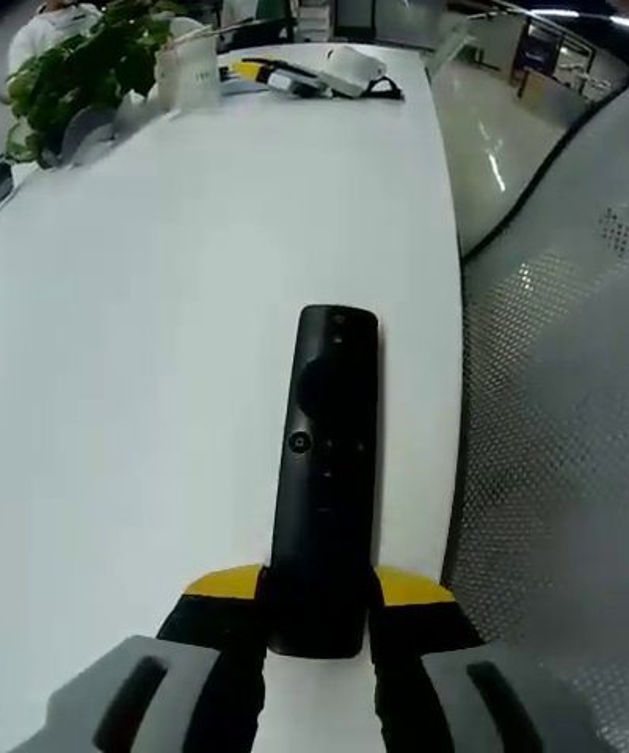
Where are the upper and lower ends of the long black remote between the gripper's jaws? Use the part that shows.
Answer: (339, 306) and (315, 657)
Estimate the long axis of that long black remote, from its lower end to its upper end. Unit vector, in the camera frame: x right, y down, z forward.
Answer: x=0.08, y=-0.91, z=0.40
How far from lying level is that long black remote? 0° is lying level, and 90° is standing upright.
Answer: 1 degree
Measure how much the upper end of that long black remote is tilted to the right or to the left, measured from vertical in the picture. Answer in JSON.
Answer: {"direction": "right", "degrees": 4}
